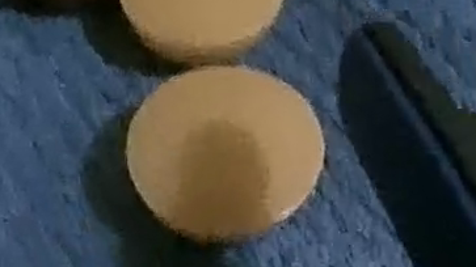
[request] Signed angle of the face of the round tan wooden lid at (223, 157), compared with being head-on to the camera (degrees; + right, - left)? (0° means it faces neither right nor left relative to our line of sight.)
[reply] 1
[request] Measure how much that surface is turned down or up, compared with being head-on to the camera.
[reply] 27 deg up
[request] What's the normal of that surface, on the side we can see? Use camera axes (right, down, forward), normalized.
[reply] (0.03, -0.48, -0.87)
